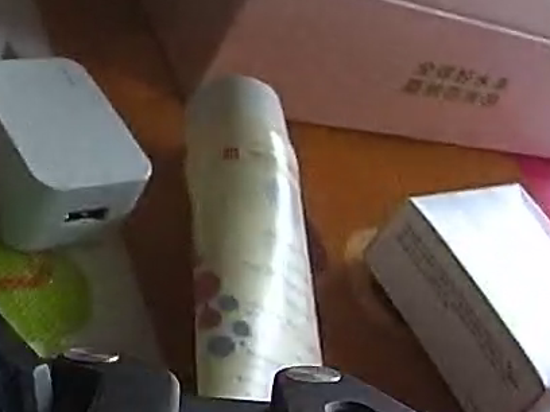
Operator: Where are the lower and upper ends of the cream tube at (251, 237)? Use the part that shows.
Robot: (261, 400) and (232, 74)
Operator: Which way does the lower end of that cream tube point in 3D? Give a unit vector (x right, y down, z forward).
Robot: [0.11, 0.77, -0.63]
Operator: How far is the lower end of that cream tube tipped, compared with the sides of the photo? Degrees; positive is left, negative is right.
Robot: -5
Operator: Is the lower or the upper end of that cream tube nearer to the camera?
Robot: lower
